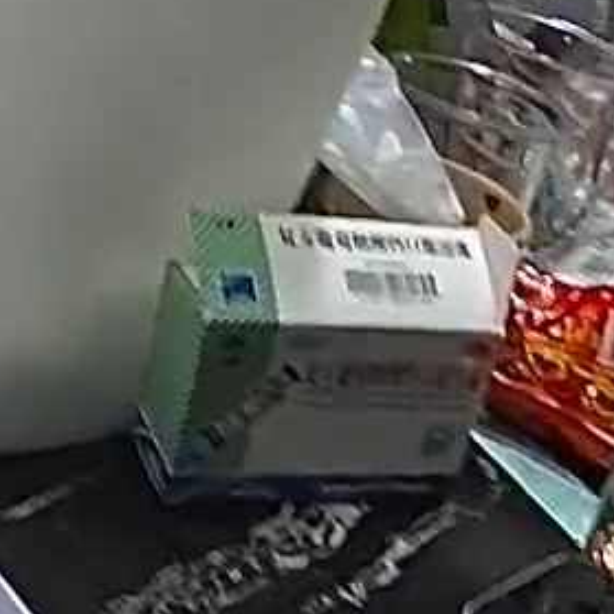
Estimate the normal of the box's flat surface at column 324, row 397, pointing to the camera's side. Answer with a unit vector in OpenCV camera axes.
(0.39, 0.51, -0.77)

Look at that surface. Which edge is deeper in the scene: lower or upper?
Lower.

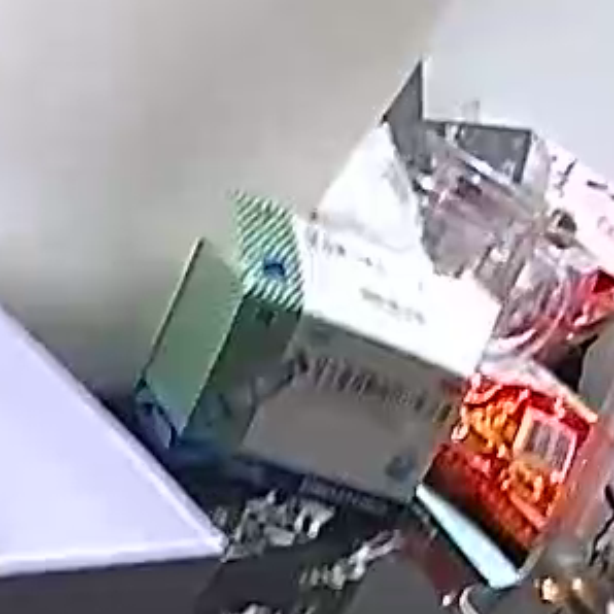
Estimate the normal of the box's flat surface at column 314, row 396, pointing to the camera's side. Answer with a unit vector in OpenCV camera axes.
(0.45, 0.47, -0.76)

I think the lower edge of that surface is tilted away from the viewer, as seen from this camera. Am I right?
Yes.

